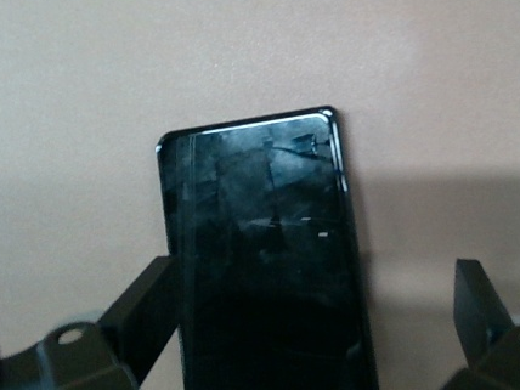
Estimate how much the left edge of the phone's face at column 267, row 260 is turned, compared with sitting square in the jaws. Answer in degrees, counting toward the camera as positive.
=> -4
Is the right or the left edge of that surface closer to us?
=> right
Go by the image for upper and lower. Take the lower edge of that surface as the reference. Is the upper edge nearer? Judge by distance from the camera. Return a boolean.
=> true
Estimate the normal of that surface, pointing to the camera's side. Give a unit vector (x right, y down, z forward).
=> x=-0.25, y=0.11, z=-0.96
